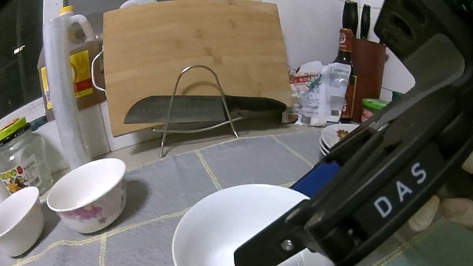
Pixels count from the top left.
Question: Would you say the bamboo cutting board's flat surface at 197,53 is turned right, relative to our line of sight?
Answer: Yes.

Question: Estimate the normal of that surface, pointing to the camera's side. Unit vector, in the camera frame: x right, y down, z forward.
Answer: x=0.36, y=-0.02, z=-0.93

